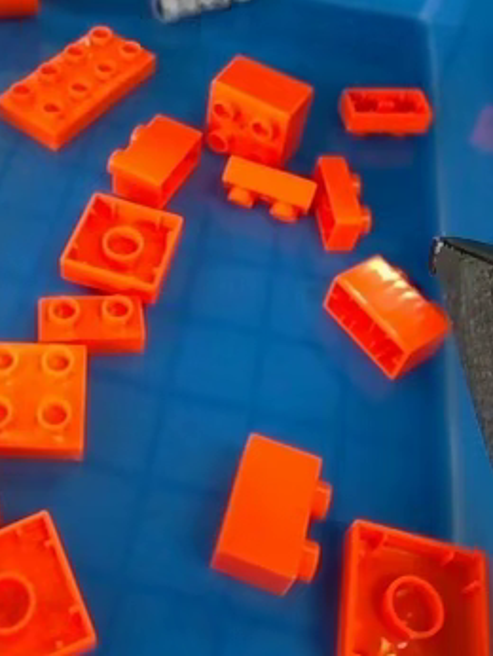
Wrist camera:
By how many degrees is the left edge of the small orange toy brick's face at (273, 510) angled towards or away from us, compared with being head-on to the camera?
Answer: 11 degrees towards
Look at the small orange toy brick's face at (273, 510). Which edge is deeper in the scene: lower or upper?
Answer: upper
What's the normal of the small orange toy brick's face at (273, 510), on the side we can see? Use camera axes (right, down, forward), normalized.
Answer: [0.15, -0.42, -0.89]
